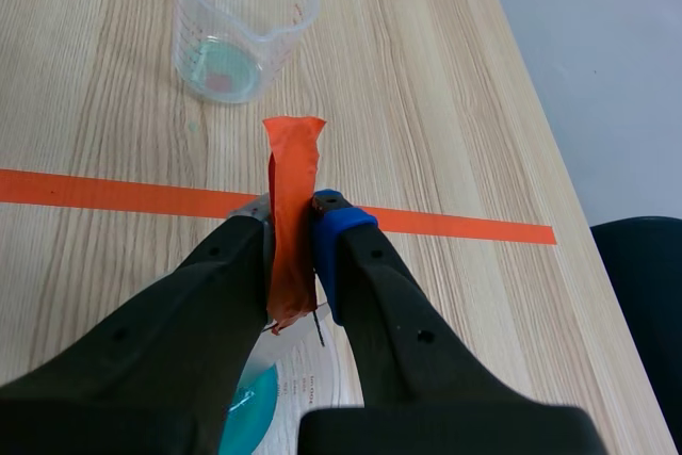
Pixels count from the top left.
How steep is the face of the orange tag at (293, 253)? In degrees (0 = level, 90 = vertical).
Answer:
38°
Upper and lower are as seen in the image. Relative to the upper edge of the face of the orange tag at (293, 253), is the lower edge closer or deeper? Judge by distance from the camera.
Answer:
deeper
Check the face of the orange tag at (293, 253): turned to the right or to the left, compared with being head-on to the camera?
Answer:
right
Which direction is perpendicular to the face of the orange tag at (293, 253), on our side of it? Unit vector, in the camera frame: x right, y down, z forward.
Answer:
(0.70, 0.20, -0.68)
